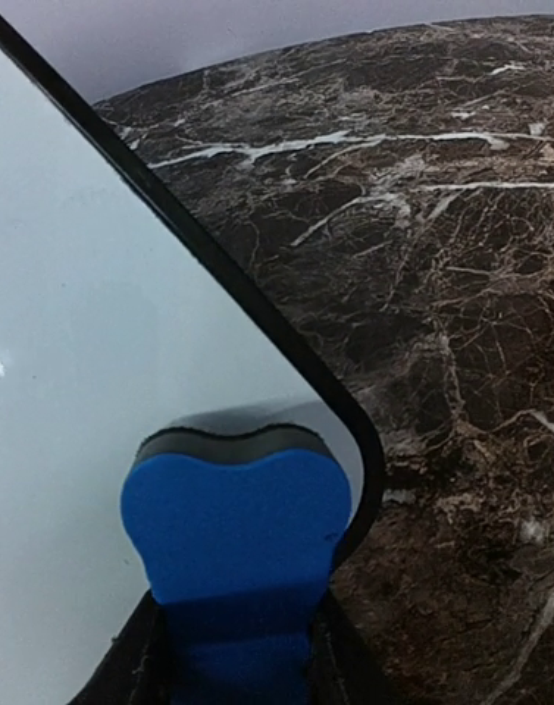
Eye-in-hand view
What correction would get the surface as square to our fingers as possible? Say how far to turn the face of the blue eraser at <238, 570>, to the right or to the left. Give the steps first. Normal (right, down, forward): [0.12, 0.06, -0.99]
Fingers: [-0.07, -0.43, 0.90]
Result: Turn it 3° left.
